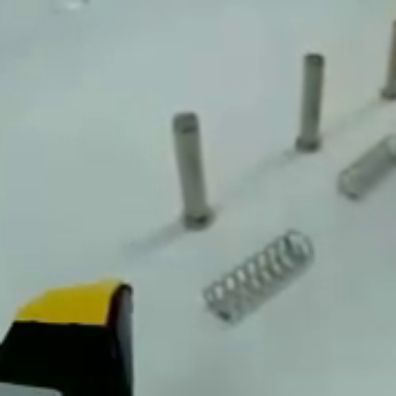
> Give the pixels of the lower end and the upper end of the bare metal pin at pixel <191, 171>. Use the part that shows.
<199, 228> and <184, 113>
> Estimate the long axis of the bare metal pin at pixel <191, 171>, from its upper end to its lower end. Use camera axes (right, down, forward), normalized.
[0.09, 0.74, 0.66]
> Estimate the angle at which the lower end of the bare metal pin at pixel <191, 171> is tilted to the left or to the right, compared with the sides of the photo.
right by 8 degrees
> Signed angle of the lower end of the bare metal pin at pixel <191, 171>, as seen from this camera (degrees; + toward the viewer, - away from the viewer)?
-39
